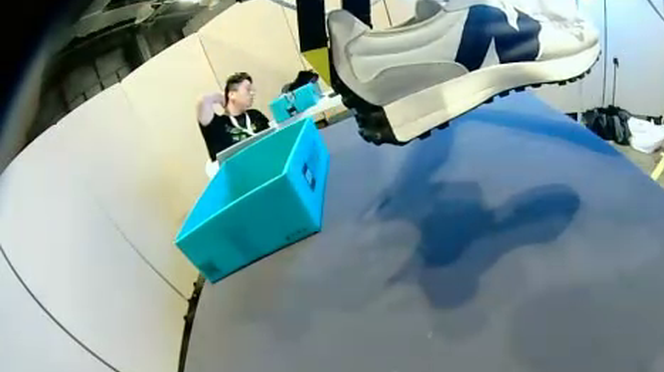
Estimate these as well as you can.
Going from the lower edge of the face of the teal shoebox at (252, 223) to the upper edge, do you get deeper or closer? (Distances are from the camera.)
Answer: closer
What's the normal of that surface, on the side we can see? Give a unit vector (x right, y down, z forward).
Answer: (0.00, 0.51, -0.86)
